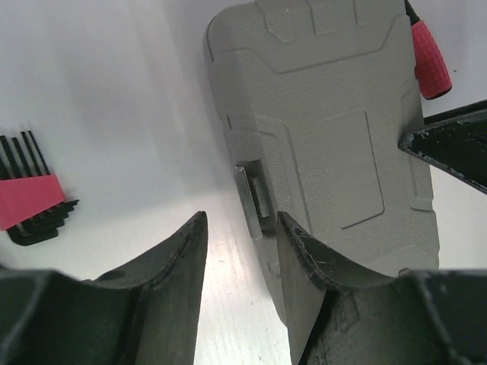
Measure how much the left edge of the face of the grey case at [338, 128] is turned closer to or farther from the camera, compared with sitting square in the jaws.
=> 15 degrees closer
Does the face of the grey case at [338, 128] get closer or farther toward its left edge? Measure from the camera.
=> closer
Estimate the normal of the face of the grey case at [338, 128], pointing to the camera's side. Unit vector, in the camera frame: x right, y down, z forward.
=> (0.25, 0.12, -0.96)
